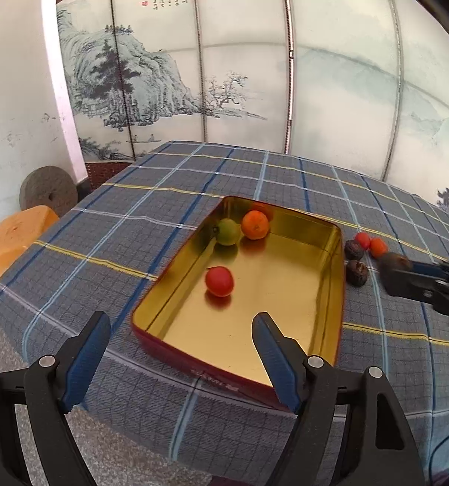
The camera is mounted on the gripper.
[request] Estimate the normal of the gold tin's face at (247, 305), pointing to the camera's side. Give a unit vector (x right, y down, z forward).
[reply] [0.05, -0.76, -0.65]
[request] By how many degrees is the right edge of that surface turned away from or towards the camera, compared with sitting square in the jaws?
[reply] 5 degrees towards
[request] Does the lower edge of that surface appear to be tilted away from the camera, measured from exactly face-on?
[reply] no
